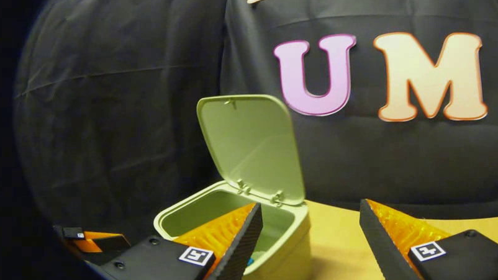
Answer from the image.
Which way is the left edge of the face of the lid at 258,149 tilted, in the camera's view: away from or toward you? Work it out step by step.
Normal (right, down, forward): [-0.66, 0.45, -0.60]
Result: Away
